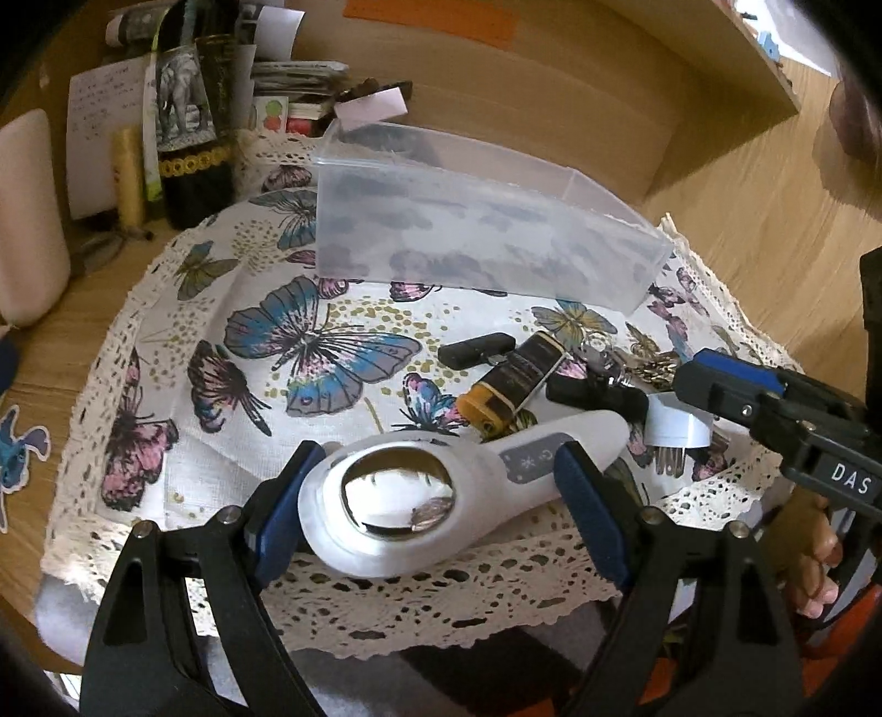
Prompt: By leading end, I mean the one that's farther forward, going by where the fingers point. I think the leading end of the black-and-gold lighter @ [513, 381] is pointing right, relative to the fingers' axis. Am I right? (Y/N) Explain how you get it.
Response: Ends: upper [554, 337]; lower [471, 425]
Axis, lower to upper (right, down, forward): x=0.62, y=-0.44, z=0.65
Fingers: x=-0.01, y=-0.27, z=0.96
Result: Y

